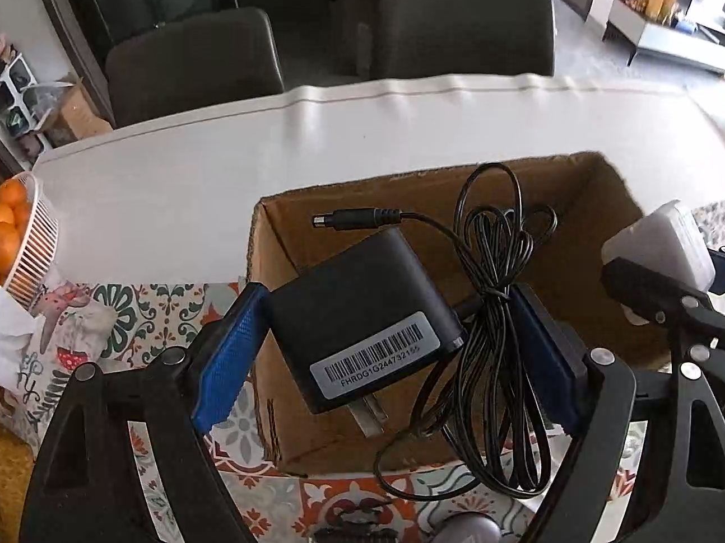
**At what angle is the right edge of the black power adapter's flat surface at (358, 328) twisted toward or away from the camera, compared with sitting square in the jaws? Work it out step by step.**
Normal (right, down, forward): x=-0.23, y=-0.17, z=-0.96
Line between the fingertips: x=1.00, y=0.01, z=-0.06
Result: 10 degrees toward

